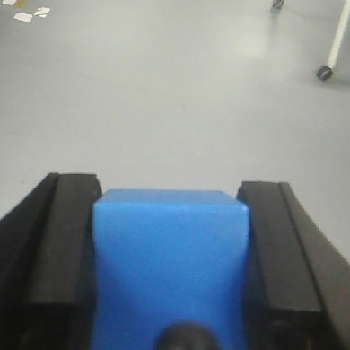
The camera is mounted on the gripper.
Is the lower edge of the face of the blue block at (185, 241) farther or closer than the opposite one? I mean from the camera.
farther
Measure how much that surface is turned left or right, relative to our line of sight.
2° right
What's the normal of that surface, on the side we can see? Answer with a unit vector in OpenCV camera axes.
(0.01, 0.15, -0.99)
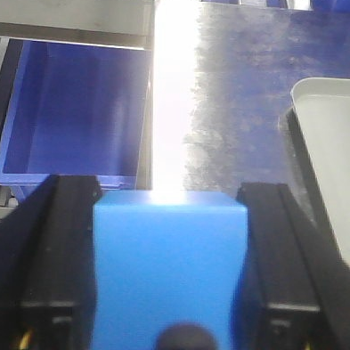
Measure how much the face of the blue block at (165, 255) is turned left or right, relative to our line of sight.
6° right
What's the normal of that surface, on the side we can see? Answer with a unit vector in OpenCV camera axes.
(0.13, -0.05, -0.99)
